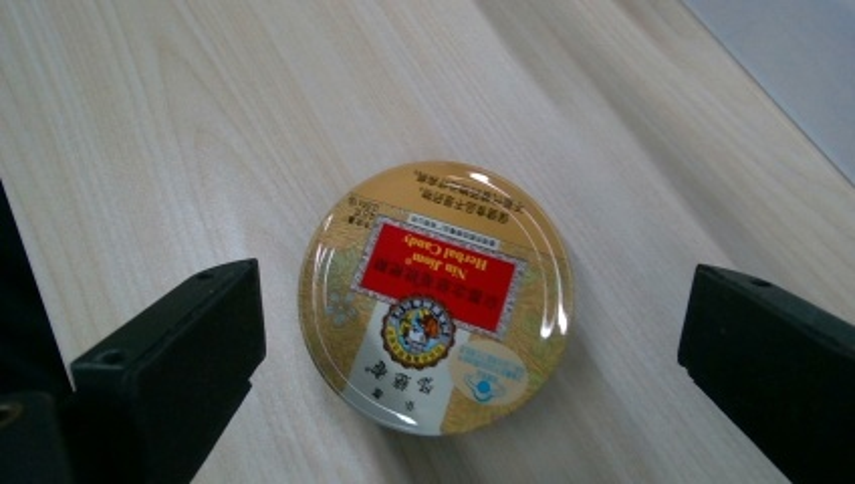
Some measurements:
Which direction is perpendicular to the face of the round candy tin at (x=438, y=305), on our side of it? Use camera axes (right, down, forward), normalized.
x=-0.05, y=-0.27, z=-0.96

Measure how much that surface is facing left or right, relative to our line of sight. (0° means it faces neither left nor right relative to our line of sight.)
Left by 1 degree

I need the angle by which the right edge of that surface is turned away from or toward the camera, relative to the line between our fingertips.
Toward the camera by 3 degrees

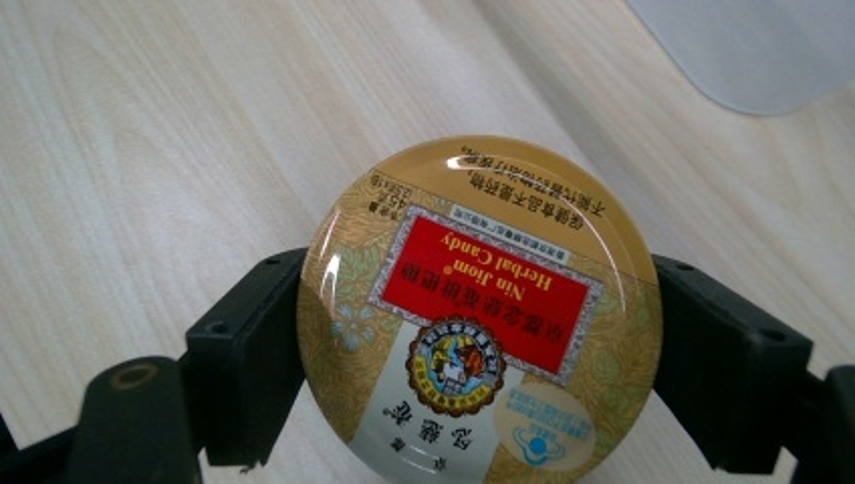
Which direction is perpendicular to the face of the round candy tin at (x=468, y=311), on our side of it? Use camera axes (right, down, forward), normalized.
x=-0.02, y=-0.07, z=-1.00

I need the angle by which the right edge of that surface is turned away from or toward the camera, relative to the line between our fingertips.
Toward the camera by 2 degrees

